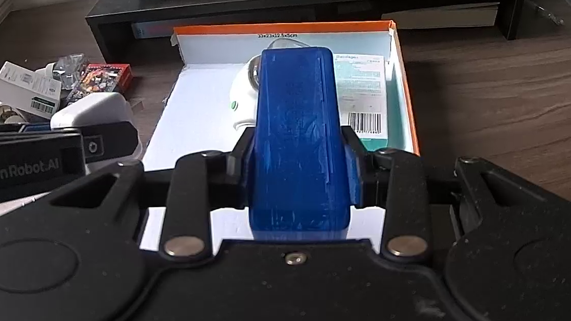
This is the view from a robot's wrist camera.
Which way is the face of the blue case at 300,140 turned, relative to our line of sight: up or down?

up

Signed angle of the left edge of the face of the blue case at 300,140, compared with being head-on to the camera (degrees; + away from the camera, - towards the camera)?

4

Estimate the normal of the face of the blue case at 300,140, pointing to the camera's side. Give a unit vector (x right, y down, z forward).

(-0.09, -0.53, -0.84)

